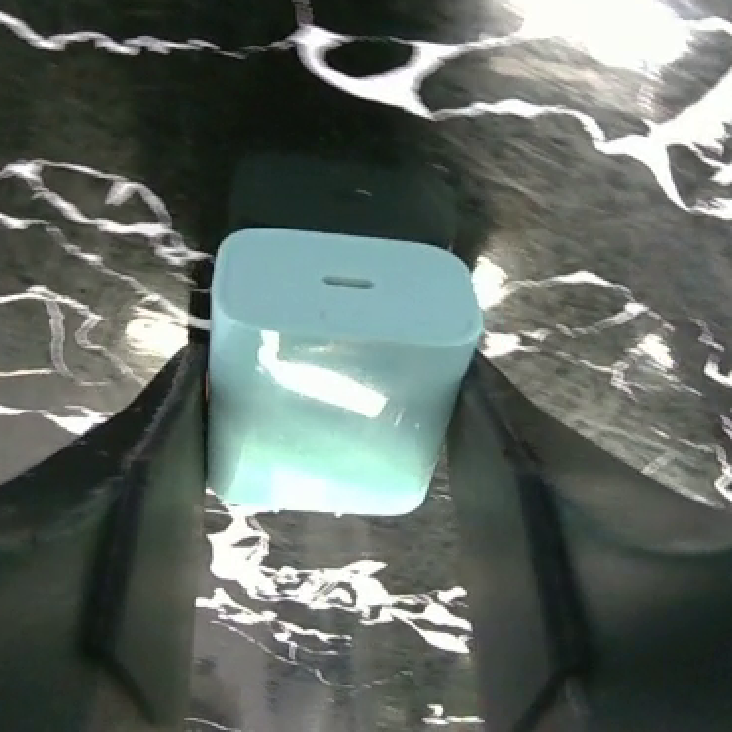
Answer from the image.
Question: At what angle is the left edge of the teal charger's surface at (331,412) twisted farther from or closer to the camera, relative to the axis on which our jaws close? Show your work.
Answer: Normal (right, down, forward): (0.05, 0.66, -0.75)
Line between the fingertips: (1.00, -0.01, 0.03)
Result: Closer to the camera by 1 degree.

